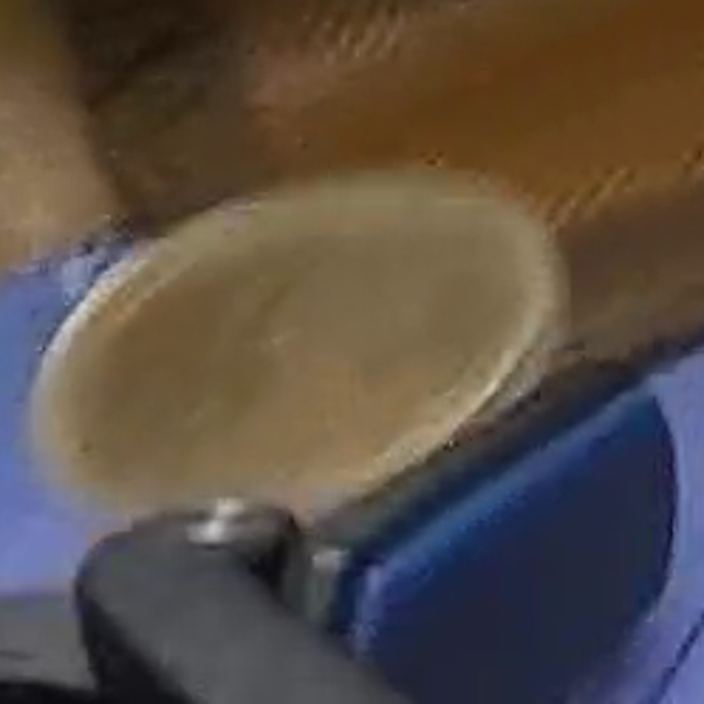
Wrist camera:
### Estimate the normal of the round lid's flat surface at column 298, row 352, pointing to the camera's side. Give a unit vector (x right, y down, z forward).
x=-0.32, y=-0.77, z=-0.56

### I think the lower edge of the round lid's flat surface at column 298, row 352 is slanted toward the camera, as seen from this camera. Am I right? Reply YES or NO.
YES

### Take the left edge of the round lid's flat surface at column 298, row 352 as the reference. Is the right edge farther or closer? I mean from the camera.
Closer

